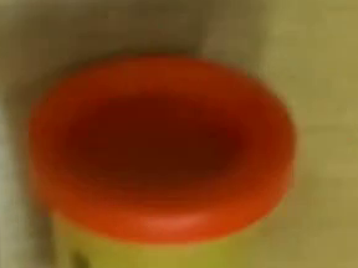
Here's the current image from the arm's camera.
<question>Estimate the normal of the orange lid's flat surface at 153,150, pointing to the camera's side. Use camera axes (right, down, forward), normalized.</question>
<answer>[0.02, -0.78, -0.62]</answer>
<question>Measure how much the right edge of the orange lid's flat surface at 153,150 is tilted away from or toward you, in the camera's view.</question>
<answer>Away from me by 1°.</answer>
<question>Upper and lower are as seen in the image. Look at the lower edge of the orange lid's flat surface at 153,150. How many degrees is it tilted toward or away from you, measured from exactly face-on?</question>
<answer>Toward me by 50°.</answer>
